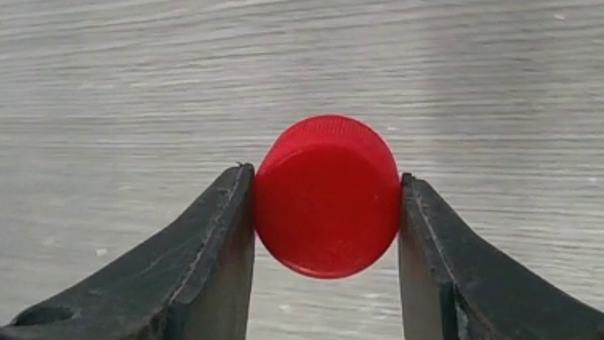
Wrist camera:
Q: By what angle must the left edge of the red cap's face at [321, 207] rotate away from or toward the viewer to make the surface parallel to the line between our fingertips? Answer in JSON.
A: {"turn": "toward", "degrees": 1}
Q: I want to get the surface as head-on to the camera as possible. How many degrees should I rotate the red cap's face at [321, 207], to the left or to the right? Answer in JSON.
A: {"turn": "right", "degrees": 3}
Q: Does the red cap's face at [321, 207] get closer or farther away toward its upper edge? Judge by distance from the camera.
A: closer
